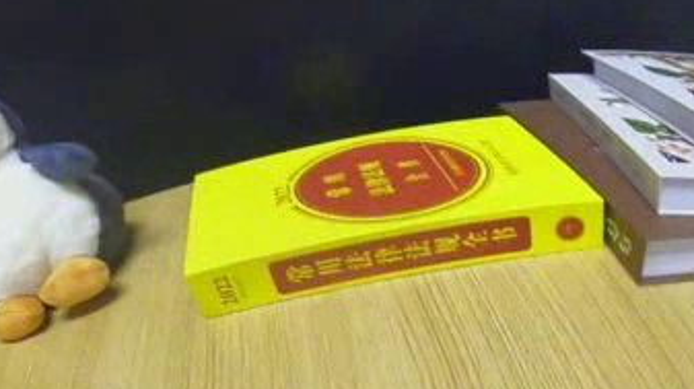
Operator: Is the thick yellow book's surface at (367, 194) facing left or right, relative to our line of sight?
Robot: left
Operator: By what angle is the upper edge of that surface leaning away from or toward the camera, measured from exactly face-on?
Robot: 62° away
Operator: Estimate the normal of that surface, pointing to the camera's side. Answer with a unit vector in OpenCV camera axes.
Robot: [-0.22, -0.86, -0.46]
